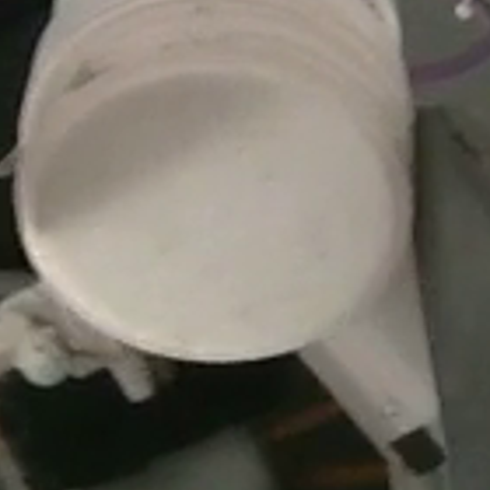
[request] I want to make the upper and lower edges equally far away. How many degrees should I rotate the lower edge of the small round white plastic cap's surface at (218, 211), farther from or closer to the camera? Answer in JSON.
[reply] {"turn": "closer", "degrees": 34}
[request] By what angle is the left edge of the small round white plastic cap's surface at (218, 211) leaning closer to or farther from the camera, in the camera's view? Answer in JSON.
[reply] {"direction": "farther", "degrees": 4}
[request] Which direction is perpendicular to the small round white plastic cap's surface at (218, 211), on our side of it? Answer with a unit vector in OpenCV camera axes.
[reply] (-0.04, 0.58, -0.82)
